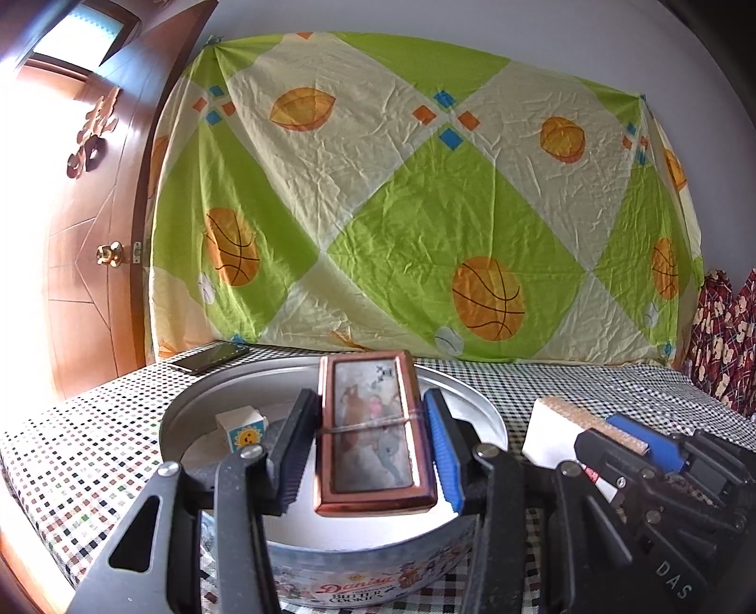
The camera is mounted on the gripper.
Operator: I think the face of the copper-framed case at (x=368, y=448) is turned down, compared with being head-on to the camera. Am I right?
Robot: no
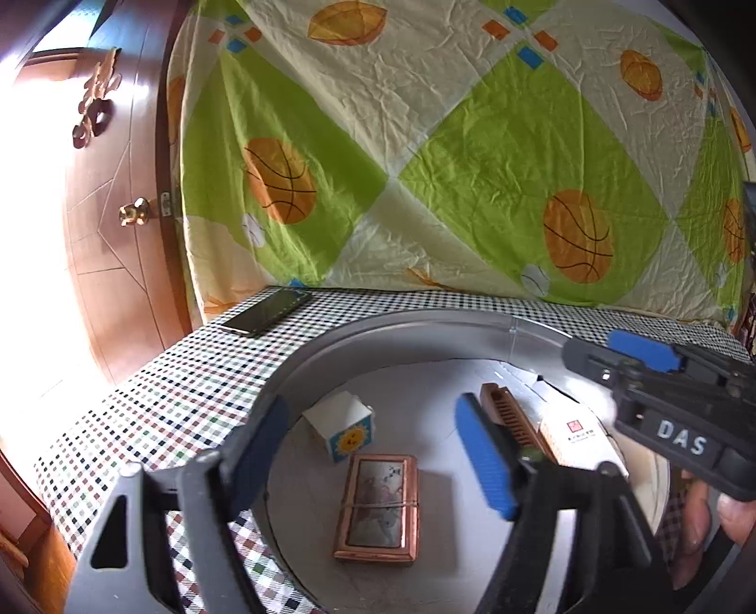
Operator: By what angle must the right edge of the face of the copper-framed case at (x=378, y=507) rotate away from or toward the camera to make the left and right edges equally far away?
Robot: turn it 1° away from the camera
